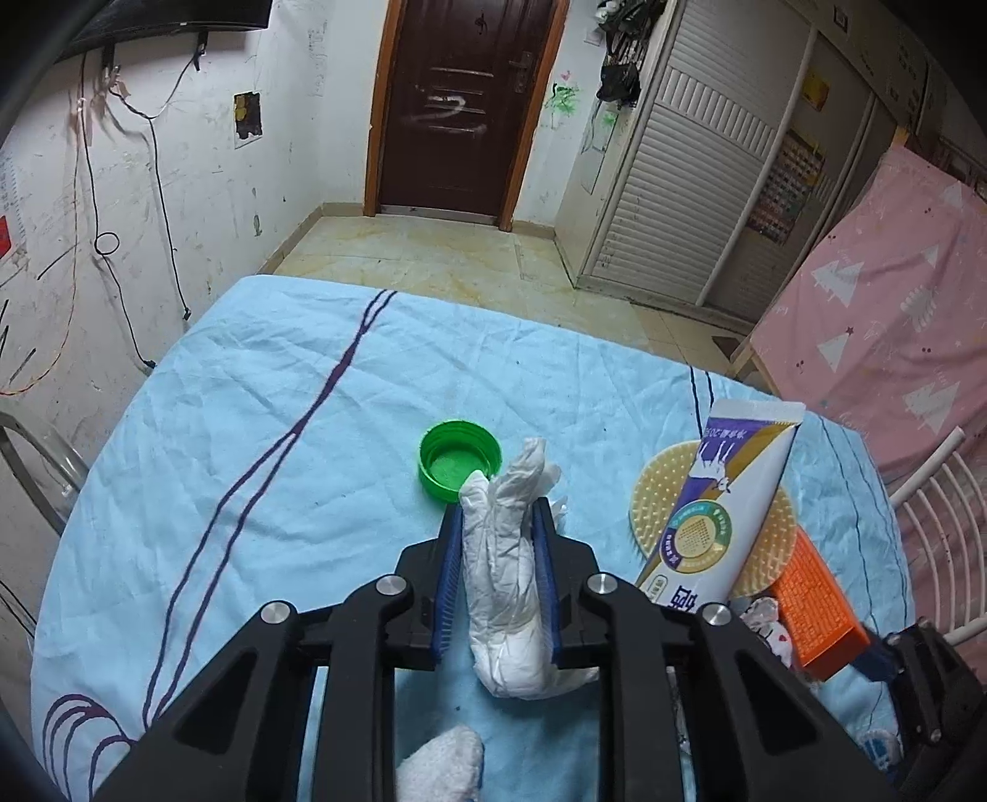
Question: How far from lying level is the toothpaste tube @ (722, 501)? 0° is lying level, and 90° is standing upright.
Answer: 28°.

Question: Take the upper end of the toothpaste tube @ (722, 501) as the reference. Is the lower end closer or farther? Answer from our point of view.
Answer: Closer.

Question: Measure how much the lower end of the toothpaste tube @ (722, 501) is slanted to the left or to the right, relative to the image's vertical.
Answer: 23° left.

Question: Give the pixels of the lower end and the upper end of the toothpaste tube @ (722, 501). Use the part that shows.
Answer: (667, 610) and (762, 386)

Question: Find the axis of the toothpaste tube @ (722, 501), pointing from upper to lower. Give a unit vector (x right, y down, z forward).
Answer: (-0.53, 0.81, -0.24)

